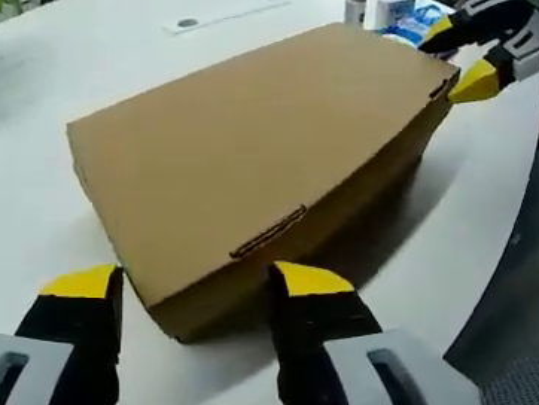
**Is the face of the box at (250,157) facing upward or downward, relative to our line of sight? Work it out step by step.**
Normal (right, down, forward): x=0.02, y=-0.62, z=-0.79
Result: up

